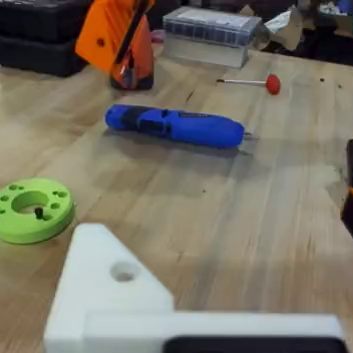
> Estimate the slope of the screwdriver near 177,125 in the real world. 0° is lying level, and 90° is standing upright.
2°
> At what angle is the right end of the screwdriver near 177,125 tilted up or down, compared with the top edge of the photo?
down by 9°
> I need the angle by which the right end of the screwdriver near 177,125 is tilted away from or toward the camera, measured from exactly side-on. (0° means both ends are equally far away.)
toward by 13°
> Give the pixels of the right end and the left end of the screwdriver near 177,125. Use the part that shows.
249,137 and 105,114
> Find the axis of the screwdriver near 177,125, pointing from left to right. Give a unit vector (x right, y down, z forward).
[0.96, 0.18, -0.20]
